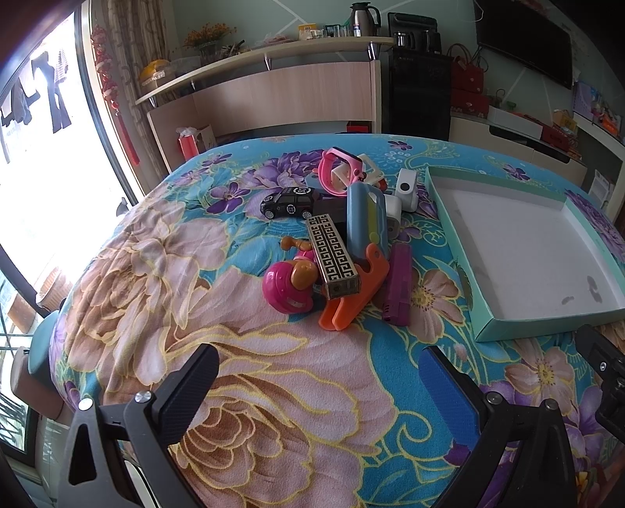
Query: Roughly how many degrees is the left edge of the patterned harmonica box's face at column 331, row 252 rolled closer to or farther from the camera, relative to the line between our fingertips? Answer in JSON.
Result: {"direction": "farther", "degrees": 7}
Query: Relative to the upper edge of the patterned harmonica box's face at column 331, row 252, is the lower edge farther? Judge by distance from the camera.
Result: no
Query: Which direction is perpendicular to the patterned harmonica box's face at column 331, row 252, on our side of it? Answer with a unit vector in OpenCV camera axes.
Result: (-0.12, -0.79, -0.61)
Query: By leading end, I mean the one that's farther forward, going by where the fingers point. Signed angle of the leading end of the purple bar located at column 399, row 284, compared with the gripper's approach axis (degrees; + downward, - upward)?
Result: -35
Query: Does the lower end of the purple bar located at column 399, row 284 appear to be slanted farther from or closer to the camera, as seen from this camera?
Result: closer
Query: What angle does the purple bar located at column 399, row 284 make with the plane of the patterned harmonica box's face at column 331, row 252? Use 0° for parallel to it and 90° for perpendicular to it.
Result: 5°
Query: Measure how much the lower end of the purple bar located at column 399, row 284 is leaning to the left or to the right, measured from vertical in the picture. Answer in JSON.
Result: {"direction": "left", "degrees": 4}
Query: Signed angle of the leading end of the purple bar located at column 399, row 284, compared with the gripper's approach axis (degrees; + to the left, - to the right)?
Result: -20
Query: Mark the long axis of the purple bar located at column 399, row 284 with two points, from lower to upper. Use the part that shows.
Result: column 395, row 325 and column 402, row 242
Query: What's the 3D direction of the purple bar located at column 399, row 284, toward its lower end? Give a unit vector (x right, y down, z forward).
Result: (-0.29, 0.68, -0.68)
